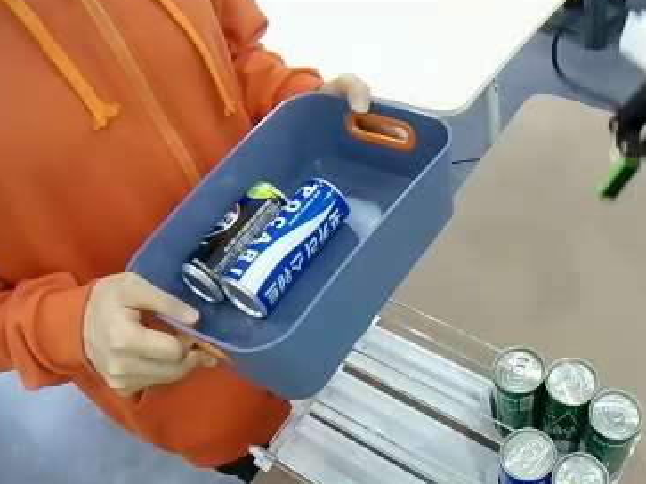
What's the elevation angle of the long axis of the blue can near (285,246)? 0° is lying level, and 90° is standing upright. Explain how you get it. Ends: upper (334,187); lower (238,307)
Axis, lower to upper (right, down, forward): x=0.55, y=-0.71, z=0.43
Up: x=-0.24, y=-0.65, z=-0.72
Result: 1 degree
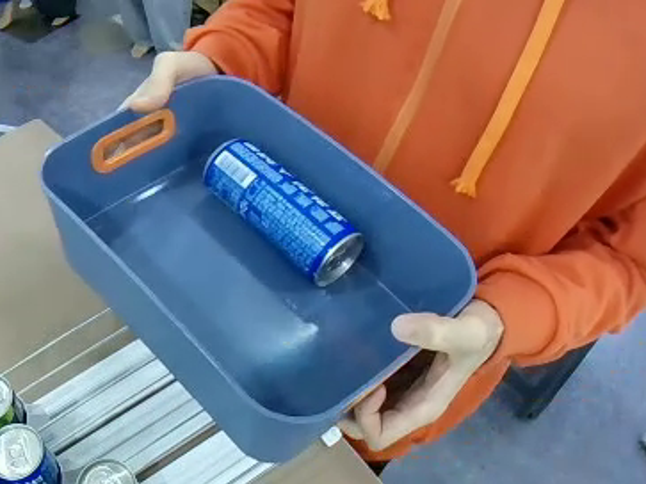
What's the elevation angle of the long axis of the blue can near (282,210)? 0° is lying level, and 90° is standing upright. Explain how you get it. Ends: right (351,267); left (211,155)
Axis, left to right (right, down, forward): x=0.71, y=0.60, z=-0.37
Up: x=0.17, y=-0.62, z=-0.77
Result: 2 degrees
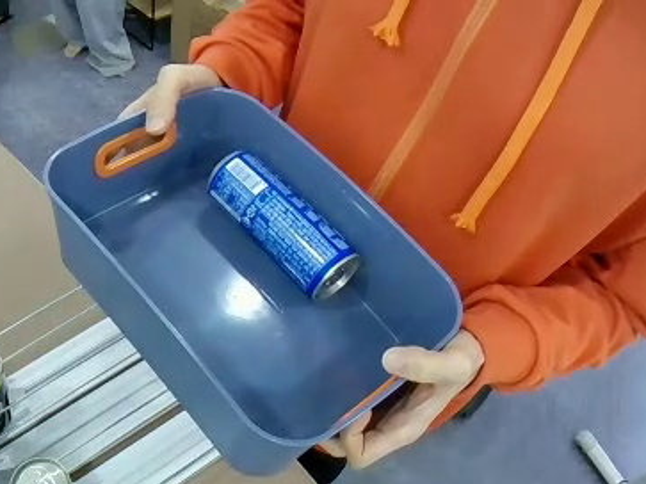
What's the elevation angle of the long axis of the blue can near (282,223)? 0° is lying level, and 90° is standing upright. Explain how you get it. Ends: lower (339,289); upper (223,159)
Axis, upper to lower (right, down, forward): x=0.63, y=0.73, z=-0.26
Up: x=0.26, y=-0.61, z=-0.75
Result: 5 degrees
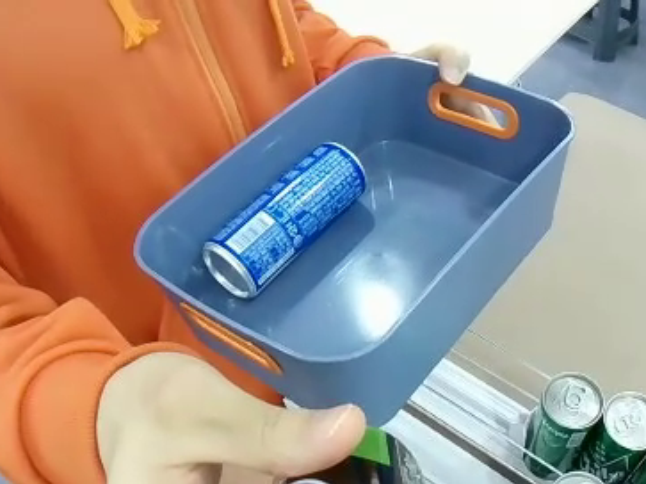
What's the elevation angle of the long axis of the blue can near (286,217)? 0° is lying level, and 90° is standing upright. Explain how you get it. Ends: left (219,281); right (355,156)
Axis, right to left (right, down, forward): x=-0.63, y=0.62, z=-0.47
Up: x=-0.14, y=-0.65, z=-0.74
Result: 2 degrees
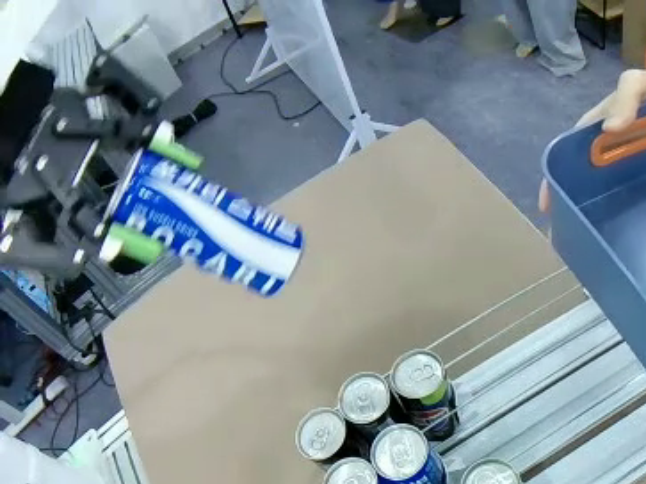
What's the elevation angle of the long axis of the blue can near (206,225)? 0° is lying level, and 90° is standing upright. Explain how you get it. Ends: left (121,181); right (293,269)
Axis, right to left (right, down, forward): x=-0.78, y=-0.45, z=-0.42
Up: x=-0.34, y=-0.61, z=-0.71
Result: 58 degrees
